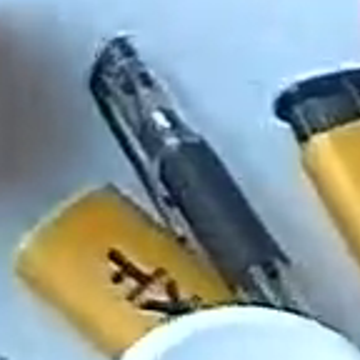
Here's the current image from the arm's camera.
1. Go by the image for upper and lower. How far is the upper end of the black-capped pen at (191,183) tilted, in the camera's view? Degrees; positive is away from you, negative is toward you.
44
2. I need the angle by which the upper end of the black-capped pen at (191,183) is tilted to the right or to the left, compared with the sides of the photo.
37 degrees left
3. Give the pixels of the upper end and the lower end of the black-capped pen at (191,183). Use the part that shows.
(95,49) and (292,313)
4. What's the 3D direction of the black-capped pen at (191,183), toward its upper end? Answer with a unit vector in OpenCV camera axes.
[-0.41, -0.59, 0.69]
